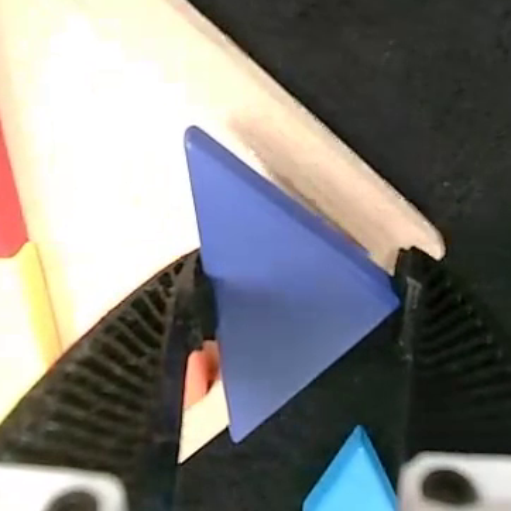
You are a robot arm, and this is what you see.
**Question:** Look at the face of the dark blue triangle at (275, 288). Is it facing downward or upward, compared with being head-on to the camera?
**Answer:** Down

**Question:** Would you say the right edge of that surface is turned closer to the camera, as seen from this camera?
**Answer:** Yes

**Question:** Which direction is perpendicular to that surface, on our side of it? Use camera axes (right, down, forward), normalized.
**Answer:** x=-0.15, y=0.54, z=-0.83

